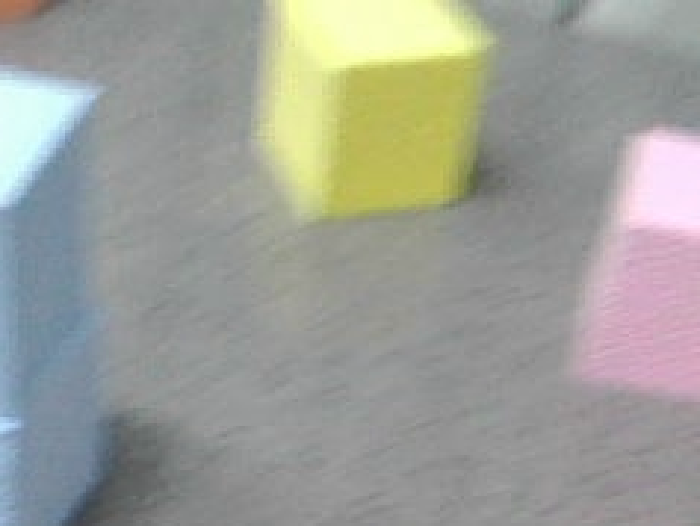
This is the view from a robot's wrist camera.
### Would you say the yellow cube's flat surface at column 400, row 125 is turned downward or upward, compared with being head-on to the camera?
down

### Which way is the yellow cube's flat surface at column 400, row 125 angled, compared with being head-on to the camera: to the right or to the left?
right

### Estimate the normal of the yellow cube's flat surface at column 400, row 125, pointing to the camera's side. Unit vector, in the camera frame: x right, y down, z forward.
x=0.37, y=0.52, z=-0.77

